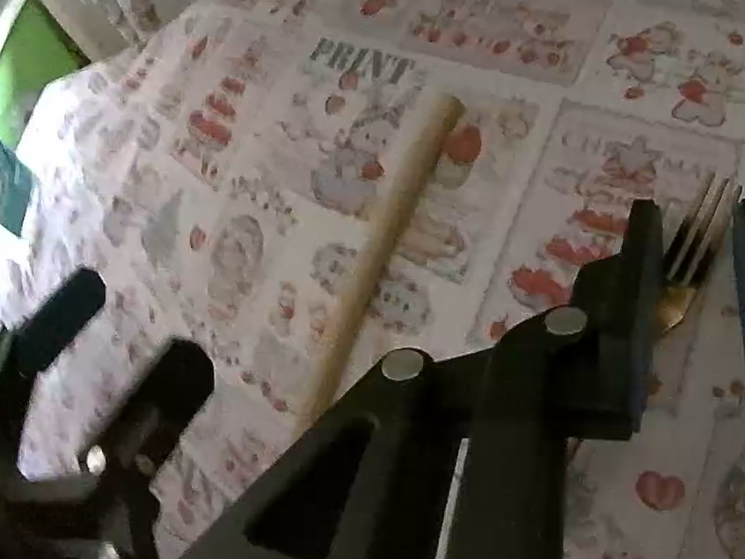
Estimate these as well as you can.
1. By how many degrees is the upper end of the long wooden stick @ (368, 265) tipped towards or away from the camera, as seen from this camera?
2 degrees away from the camera
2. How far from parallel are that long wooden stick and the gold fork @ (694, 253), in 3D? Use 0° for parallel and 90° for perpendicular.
7 degrees
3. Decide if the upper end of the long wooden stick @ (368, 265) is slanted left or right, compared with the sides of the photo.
right
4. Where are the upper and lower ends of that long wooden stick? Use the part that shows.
(449, 93) and (308, 441)
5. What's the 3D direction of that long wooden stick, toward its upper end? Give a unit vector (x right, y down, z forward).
(0.42, -0.91, 0.01)
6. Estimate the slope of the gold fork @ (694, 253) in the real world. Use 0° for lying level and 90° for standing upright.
2 degrees
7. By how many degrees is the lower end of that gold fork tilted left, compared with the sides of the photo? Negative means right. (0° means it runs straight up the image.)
23
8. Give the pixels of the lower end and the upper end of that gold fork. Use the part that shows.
(660, 332) and (726, 174)
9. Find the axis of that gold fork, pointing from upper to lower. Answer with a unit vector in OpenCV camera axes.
(-0.52, 0.85, 0.04)
